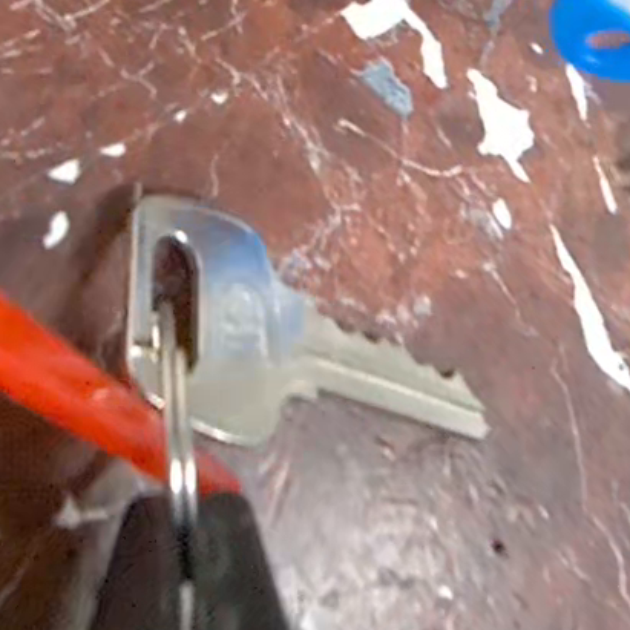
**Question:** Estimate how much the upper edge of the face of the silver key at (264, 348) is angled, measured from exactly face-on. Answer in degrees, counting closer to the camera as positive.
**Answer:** -6

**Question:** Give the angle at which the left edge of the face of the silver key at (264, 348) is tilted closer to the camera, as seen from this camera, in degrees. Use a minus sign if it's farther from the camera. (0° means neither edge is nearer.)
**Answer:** 39

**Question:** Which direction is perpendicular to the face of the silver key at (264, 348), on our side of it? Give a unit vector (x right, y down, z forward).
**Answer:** [0.66, -0.11, -0.74]

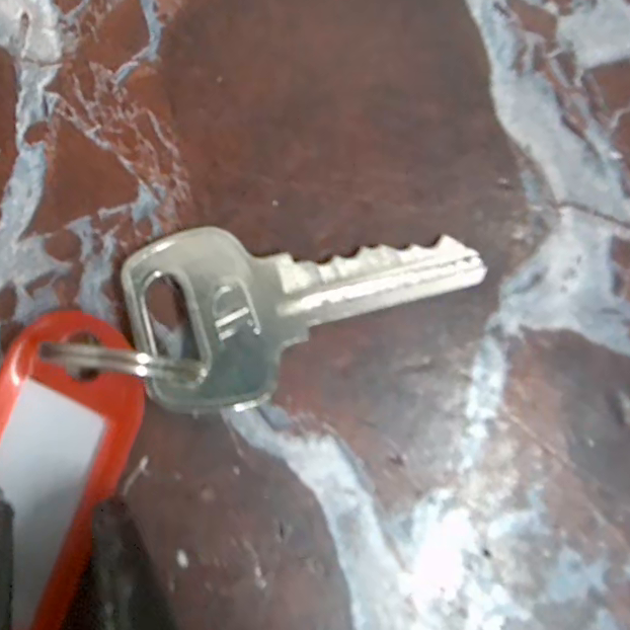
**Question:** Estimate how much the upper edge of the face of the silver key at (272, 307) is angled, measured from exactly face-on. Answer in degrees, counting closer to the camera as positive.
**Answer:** -2

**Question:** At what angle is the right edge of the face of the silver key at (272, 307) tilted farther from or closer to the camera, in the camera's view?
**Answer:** farther by 14°

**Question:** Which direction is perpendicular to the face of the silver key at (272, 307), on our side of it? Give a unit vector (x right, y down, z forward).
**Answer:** [0.29, -0.02, -0.96]

